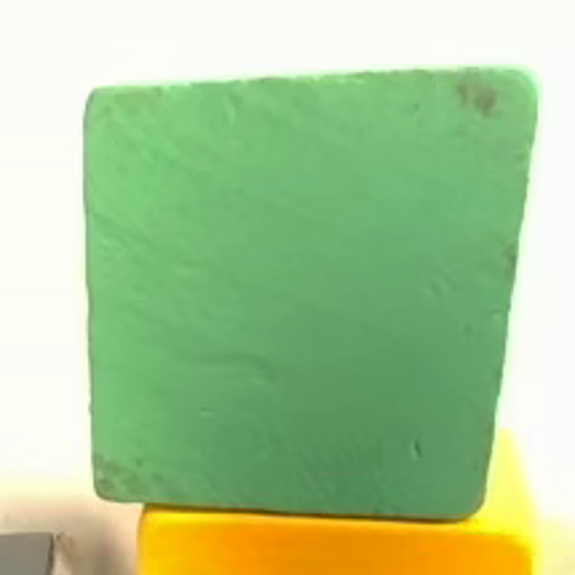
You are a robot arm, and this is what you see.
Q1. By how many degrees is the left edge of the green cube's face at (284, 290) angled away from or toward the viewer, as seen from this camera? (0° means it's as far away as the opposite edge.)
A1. Away by 6°.

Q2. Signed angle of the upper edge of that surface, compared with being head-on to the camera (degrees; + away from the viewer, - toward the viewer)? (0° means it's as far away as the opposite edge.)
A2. -6

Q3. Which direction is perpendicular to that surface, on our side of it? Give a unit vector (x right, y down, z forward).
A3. (-0.10, 0.09, -0.99)

